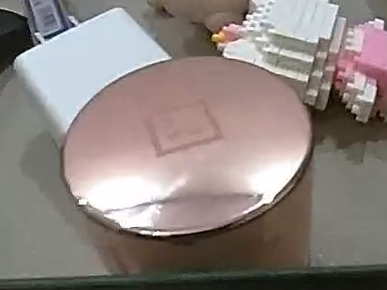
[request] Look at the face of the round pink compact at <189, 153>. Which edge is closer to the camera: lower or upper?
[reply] lower
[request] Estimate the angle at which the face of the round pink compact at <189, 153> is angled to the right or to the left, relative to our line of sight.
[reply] left by 12°
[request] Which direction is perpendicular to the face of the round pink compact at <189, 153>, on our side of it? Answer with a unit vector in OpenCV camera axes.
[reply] x=-0.15, y=-0.68, z=-0.72
